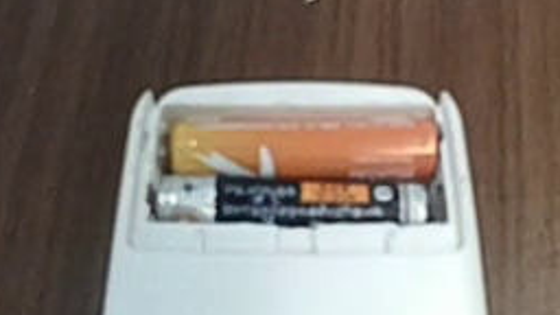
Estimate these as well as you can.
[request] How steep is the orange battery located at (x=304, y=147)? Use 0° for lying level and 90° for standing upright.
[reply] 9°.
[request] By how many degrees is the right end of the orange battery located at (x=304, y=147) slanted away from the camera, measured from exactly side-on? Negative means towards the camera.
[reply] -2
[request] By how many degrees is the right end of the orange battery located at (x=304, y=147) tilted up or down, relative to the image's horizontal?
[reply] 1° down.
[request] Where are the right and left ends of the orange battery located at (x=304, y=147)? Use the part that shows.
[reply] (x=438, y=148) and (x=169, y=145)
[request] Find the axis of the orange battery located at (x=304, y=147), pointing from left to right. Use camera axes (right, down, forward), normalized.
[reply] x=1.00, y=0.02, z=-0.07
